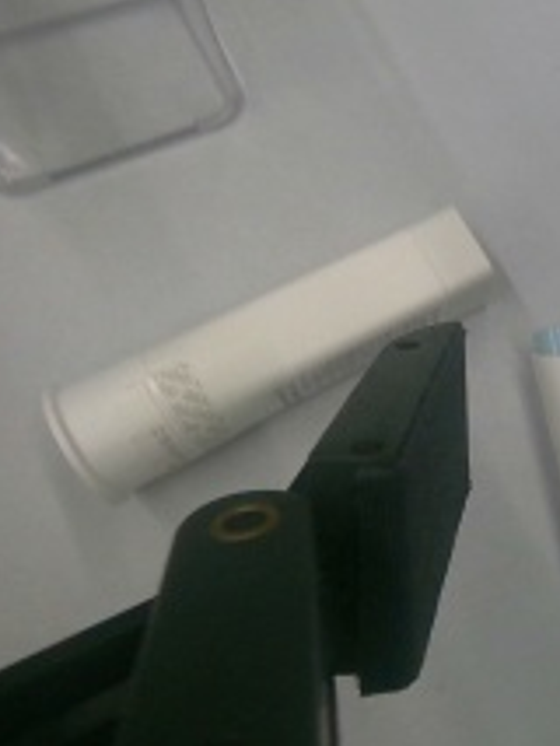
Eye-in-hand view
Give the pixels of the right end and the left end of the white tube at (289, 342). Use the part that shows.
(480, 244) and (65, 456)
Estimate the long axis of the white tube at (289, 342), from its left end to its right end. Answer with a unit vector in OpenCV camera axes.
[0.88, -0.48, 0.01]
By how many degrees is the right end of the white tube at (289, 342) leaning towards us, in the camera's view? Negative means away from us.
-2
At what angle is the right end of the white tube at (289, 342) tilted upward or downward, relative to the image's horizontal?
upward by 27 degrees
